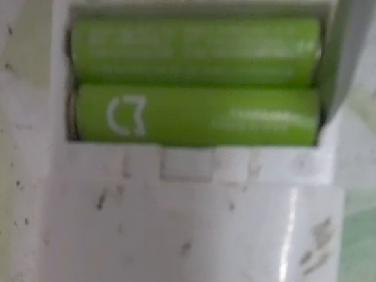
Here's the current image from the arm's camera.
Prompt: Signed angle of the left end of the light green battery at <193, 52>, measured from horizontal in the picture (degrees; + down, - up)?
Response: -2

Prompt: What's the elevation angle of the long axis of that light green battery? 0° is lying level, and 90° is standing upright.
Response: 18 degrees.

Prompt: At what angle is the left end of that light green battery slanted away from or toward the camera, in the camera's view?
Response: Away from the camera by 7 degrees.

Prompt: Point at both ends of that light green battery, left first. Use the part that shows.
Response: <70, 48> and <319, 57>

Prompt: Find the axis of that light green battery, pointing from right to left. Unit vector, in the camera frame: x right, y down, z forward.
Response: x=-0.99, y=-0.07, z=0.11

